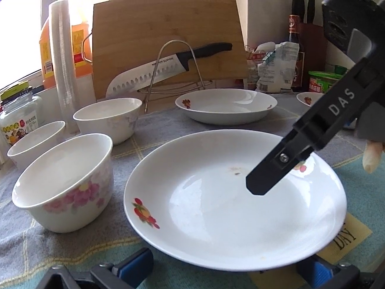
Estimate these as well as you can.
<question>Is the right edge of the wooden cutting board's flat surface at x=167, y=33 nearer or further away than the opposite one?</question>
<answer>Further away</answer>
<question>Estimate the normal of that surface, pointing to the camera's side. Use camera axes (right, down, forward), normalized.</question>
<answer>x=0.25, y=0.03, z=-0.97</answer>
